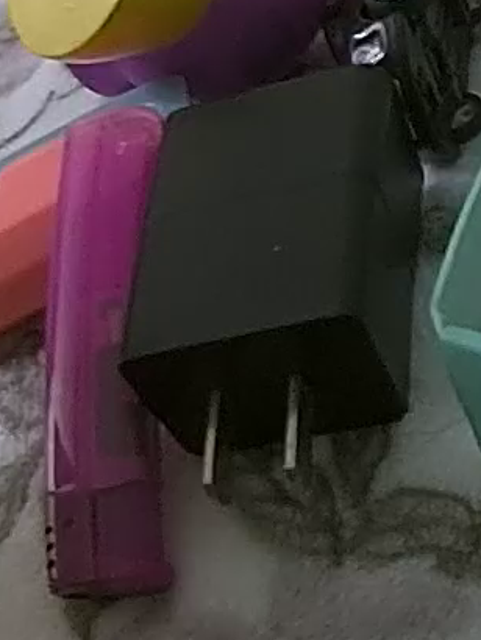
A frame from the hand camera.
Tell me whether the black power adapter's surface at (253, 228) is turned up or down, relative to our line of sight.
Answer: Up.
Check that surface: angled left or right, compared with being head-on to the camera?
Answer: Left.
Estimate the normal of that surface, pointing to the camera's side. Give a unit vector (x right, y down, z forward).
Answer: (-0.41, -0.55, -0.72)
